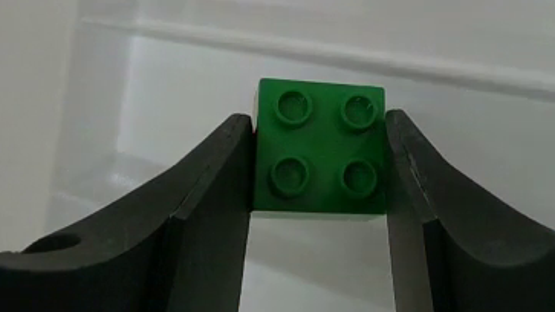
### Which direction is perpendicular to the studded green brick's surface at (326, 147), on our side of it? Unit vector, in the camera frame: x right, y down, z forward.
[0.04, -0.19, -0.98]

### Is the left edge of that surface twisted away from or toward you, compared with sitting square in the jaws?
toward me

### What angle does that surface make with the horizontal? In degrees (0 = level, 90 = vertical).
38°

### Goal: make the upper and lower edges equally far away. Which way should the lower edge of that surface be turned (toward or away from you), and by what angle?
turn it 12° away from me

